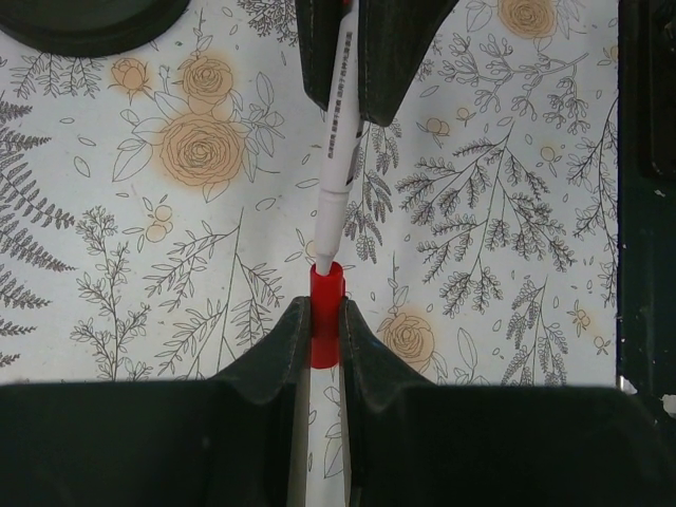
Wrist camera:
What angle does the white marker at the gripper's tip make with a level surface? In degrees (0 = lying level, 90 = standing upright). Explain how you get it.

Ends: upper (354, 0); lower (325, 275)
Axis, lower to upper (right, down, forward): (0.10, -0.85, -0.52)
Up: (0.16, -0.22, -0.96)
Result: 45°.

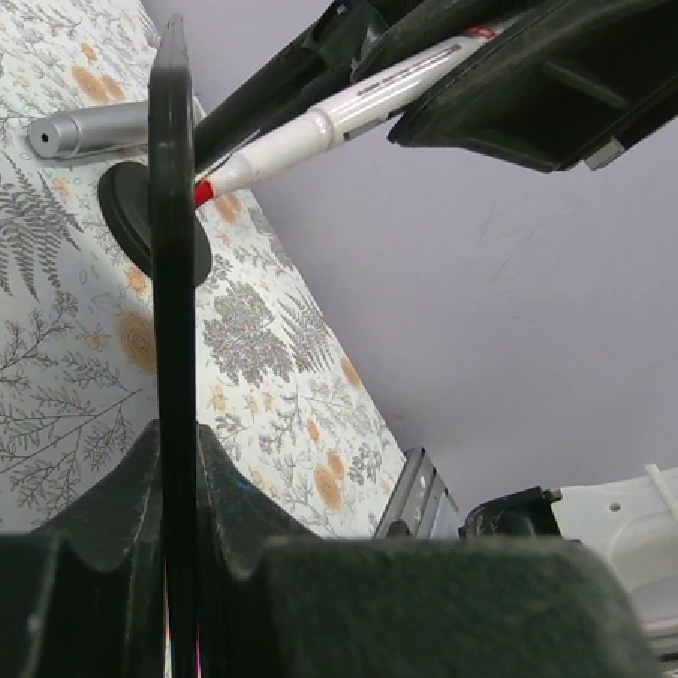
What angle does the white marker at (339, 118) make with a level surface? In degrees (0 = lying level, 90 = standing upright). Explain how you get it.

Ends: right (518, 18); left (194, 199)
Axis, left to right (right, down, forward): (0.74, -0.51, 0.44)
Up: (0.84, -0.46, -0.29)
Result: 47°.

